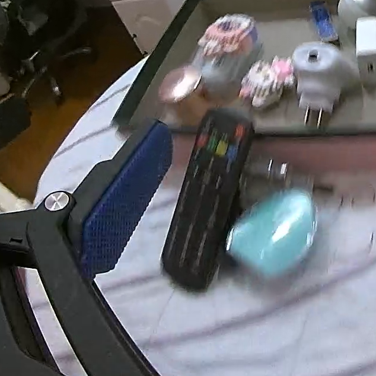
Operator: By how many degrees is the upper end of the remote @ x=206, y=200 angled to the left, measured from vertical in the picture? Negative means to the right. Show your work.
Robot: Ends: upper x=234, y=112; lower x=182, y=288
Result: -17
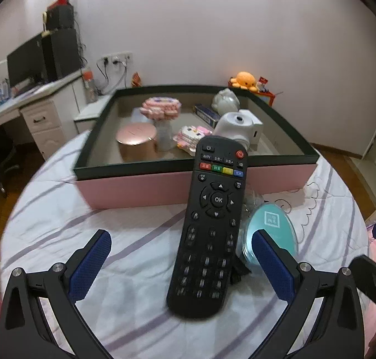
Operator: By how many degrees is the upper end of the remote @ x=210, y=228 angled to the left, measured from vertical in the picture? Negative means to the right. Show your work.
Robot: Ends: upper x=221, y=136; lower x=191, y=318
Result: -9
